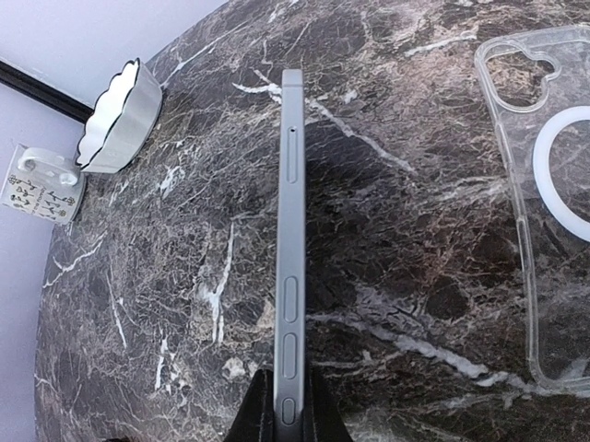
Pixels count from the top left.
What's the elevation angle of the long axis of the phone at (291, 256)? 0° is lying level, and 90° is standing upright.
0 deg

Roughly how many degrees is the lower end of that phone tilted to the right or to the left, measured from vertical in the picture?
1 deg left

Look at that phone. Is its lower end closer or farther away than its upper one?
closer

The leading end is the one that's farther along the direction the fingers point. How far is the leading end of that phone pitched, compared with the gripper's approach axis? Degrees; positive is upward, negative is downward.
44

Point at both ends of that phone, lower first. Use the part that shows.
(288, 441) and (293, 70)

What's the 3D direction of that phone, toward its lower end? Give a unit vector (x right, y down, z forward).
x=-0.01, y=0.94, z=-0.35

